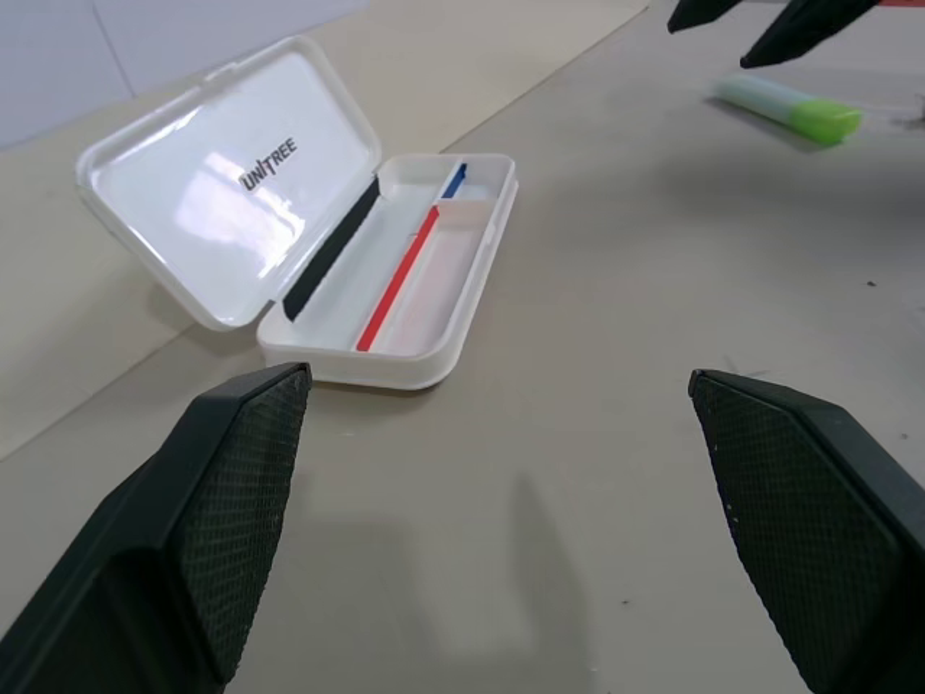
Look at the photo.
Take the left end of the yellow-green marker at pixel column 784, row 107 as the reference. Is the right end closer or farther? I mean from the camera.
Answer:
closer
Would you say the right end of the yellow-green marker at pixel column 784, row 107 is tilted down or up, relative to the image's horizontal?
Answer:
down
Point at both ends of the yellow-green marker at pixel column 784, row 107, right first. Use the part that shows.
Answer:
column 854, row 133 and column 718, row 82
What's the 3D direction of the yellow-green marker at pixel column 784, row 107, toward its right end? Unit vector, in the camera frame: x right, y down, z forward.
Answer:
(0.31, 0.59, -0.75)
